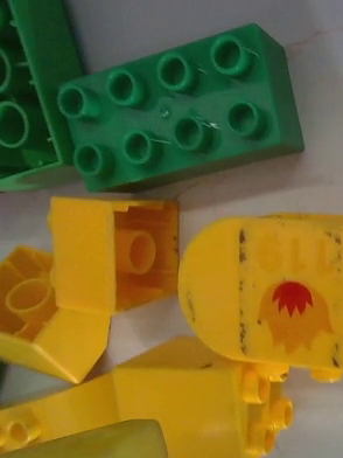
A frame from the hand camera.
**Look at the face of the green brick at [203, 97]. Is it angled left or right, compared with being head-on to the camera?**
Left

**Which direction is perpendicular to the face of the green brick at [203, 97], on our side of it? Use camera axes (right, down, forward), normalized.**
x=-0.54, y=0.10, z=-0.84

